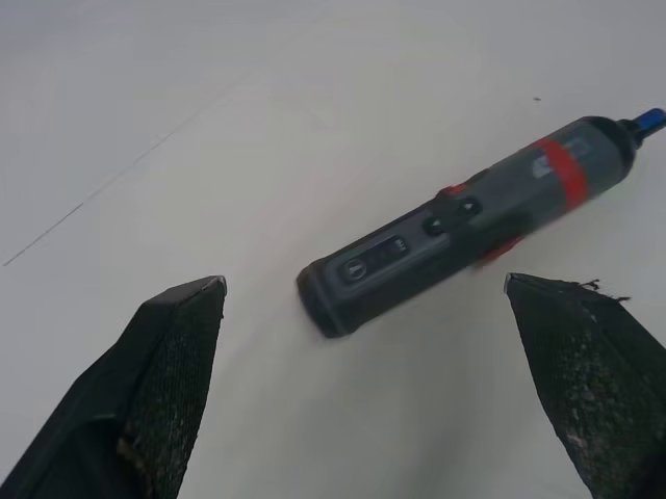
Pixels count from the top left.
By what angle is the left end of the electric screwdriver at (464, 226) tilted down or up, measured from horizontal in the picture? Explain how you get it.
Ends: left (308, 314); right (665, 113)
Result: 29° down.

